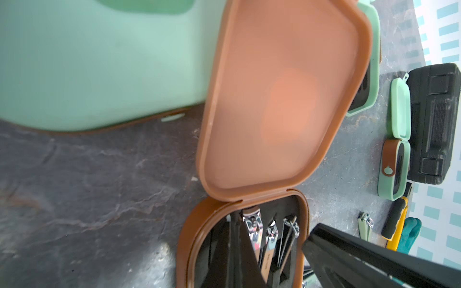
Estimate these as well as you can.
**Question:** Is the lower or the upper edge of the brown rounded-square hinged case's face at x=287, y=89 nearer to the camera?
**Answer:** Upper.

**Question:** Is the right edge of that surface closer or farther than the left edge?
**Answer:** Farther.

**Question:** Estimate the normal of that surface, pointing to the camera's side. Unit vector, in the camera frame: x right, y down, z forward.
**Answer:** x=0.43, y=0.40, z=-0.81

